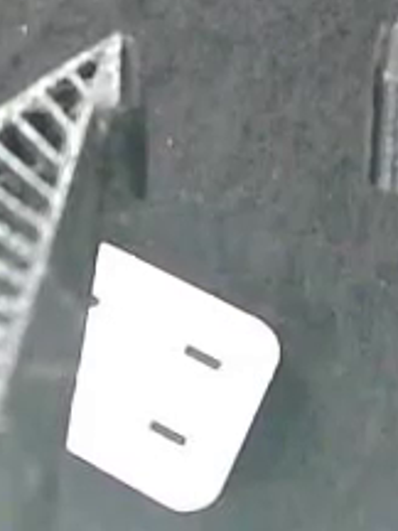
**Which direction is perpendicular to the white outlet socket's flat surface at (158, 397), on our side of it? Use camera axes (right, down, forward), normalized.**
(-0.05, -0.12, -0.99)

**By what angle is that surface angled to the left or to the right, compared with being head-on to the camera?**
left by 5 degrees

